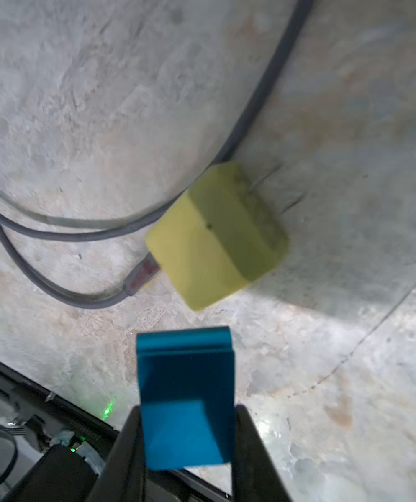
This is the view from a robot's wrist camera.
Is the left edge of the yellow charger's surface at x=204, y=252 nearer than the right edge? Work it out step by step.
Normal (right, down, forward): [-0.46, 0.34, -0.82]
Result: no
